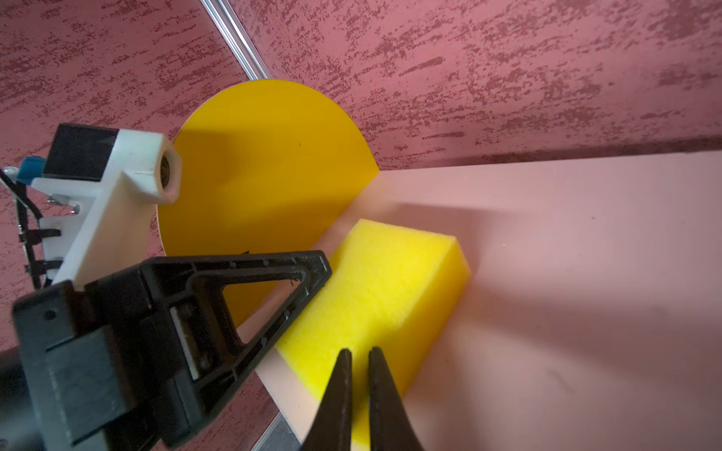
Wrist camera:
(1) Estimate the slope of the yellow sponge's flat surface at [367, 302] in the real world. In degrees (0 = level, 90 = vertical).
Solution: 4 degrees
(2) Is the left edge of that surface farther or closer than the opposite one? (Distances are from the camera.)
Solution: farther
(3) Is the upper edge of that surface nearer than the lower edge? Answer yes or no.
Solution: no
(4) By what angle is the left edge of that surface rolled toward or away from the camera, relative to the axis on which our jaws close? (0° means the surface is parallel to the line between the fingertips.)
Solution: away by 29 degrees
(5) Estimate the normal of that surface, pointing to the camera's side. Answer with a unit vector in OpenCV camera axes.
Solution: [-0.47, -0.68, -0.56]
